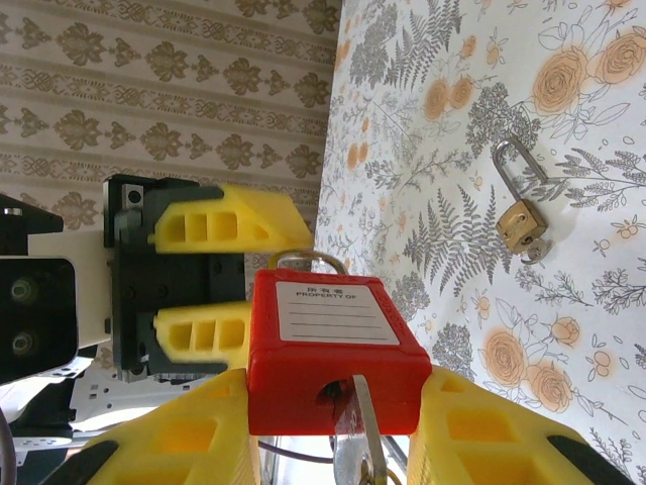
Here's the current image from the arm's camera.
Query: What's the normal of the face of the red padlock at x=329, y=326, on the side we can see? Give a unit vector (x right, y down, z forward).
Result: [0.10, -0.95, -0.30]
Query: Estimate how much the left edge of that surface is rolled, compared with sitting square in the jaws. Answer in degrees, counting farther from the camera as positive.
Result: -7
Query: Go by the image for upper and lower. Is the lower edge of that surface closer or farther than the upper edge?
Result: closer
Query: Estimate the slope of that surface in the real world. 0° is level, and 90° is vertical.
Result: 87 deg
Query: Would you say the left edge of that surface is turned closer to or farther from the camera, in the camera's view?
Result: closer
